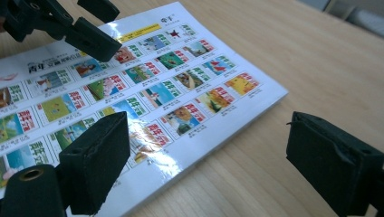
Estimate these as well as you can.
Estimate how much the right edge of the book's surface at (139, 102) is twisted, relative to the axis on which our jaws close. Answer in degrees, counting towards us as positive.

-4

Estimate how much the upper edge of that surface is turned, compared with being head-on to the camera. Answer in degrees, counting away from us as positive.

39

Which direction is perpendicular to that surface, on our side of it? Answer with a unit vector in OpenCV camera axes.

x=0.08, y=-0.59, z=-0.80

